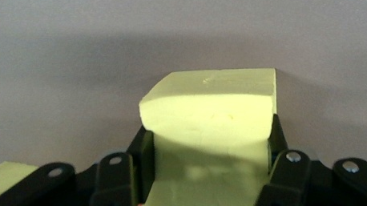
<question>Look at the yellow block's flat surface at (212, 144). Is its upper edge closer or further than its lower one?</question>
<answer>closer</answer>
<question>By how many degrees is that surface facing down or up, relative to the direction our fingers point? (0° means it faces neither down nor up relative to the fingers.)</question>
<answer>6 degrees up</answer>
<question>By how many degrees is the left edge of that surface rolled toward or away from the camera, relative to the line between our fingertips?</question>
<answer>7 degrees away from the camera</answer>
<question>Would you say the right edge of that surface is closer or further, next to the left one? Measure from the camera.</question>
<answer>closer</answer>
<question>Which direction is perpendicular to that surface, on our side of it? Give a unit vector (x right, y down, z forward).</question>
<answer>x=-0.27, y=0.28, z=-0.92</answer>
